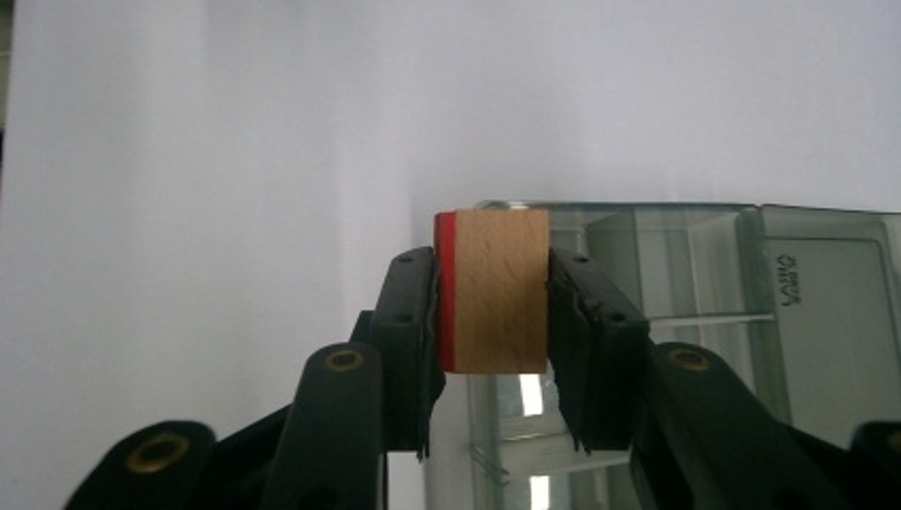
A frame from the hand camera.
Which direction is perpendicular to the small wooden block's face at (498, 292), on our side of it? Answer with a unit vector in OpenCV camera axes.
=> [0.05, -0.01, -1.00]
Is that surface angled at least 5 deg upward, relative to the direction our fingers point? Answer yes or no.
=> Yes.
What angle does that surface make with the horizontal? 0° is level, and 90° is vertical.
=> 13 deg.
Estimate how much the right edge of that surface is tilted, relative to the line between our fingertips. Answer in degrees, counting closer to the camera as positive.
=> -2
